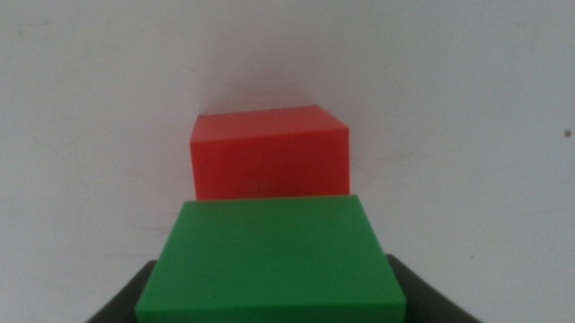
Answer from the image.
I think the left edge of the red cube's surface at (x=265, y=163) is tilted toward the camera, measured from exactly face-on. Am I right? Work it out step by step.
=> Normal (right, down, forward): x=0.18, y=0.31, z=-0.93
Result: Yes.
